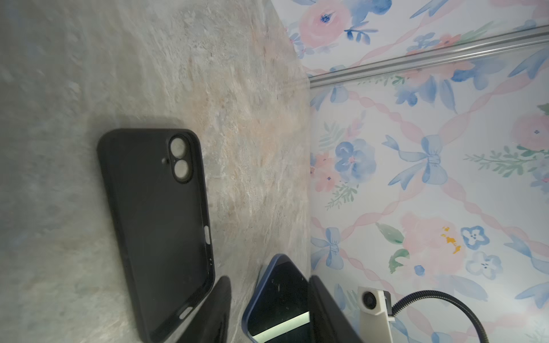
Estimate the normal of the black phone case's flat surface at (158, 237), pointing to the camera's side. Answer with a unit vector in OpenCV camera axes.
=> (0.93, -0.01, -0.37)
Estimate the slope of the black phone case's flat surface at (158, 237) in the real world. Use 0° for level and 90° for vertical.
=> 1°
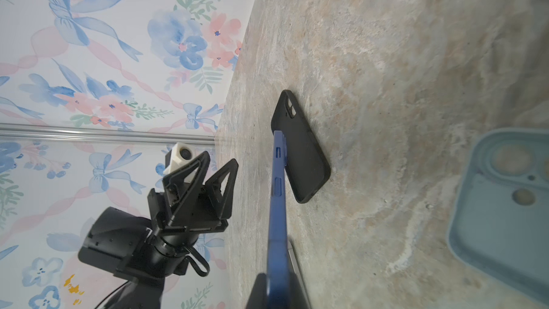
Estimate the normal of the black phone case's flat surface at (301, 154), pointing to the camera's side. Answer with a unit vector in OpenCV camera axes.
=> (-0.90, -0.02, -0.44)
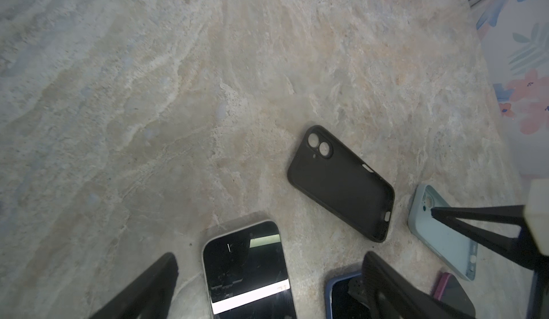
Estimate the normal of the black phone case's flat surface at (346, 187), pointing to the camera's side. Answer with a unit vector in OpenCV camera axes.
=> (0.42, -0.15, -0.90)
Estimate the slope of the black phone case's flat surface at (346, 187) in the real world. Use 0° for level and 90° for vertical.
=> 1°
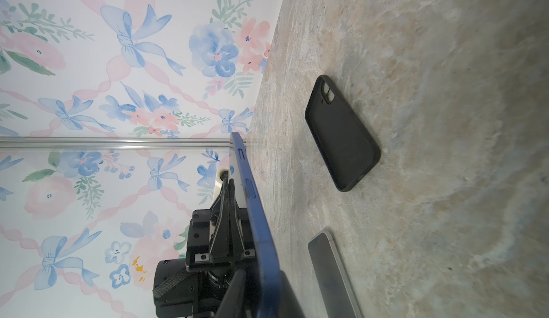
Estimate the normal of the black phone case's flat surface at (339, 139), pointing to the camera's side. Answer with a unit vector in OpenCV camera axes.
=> (-0.95, 0.04, -0.30)
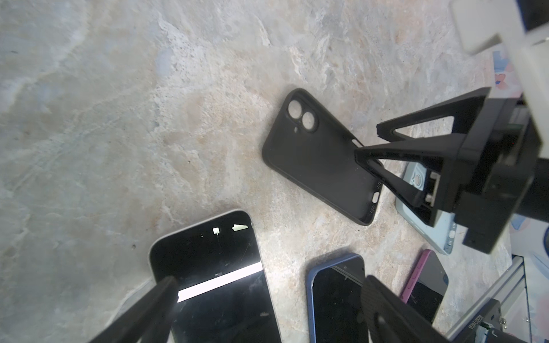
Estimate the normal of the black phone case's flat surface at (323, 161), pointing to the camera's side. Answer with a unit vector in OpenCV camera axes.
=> (0.48, -0.04, -0.88)
